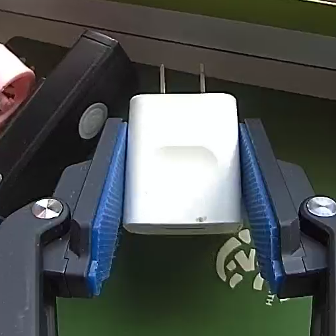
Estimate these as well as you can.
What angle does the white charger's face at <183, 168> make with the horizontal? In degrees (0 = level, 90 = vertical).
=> 6 deg
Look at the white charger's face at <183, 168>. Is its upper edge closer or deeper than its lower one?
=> Deeper
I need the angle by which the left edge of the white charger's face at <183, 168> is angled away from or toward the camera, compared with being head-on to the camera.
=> Away from the camera by 2 deg
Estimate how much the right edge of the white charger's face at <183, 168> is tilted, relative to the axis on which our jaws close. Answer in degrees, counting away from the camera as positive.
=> -2
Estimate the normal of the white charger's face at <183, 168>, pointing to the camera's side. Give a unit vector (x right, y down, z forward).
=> (-0.06, -0.22, -0.97)
